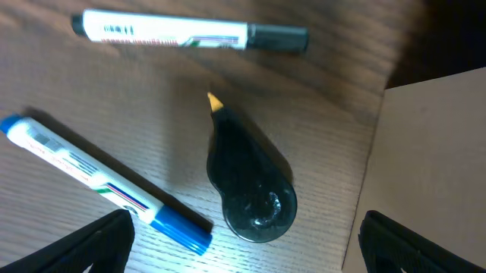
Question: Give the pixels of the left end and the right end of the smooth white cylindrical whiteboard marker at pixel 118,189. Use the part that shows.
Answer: 6,117 and 208,246

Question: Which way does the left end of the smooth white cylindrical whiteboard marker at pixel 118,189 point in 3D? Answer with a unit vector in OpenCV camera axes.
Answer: x=-0.81, y=-0.58, z=-0.11

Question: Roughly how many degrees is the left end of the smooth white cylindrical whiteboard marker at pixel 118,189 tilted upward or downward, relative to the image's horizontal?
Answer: Up by 33 degrees.

